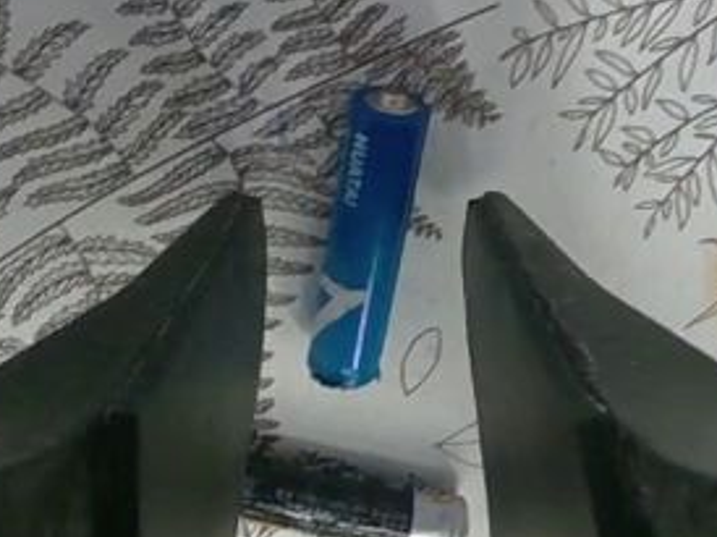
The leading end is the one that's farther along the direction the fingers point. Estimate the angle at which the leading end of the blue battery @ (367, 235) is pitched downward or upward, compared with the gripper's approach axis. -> Up by 59°.
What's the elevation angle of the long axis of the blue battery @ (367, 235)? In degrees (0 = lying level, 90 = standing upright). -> 5°.
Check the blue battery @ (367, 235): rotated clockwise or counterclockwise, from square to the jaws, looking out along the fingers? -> CW.
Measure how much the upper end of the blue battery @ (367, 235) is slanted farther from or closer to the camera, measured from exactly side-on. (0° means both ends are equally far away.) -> Closer by 27°.
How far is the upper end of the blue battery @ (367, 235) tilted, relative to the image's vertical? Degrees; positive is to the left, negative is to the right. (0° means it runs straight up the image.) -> -10
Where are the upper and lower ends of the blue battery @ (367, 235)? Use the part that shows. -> (393, 87) and (339, 387)
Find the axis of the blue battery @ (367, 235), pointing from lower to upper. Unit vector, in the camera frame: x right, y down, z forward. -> x=0.16, y=-0.87, z=-0.47
